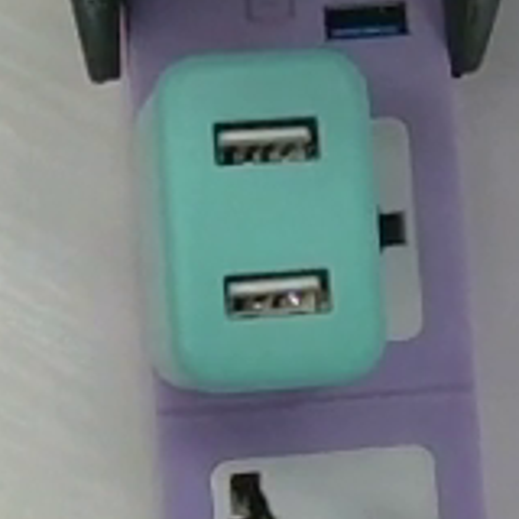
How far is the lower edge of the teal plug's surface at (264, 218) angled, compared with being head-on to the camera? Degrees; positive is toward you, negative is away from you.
5
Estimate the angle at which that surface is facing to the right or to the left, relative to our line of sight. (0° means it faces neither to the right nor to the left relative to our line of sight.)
5° right
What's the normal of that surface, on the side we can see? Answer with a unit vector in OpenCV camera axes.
[0.09, -0.06, -0.99]
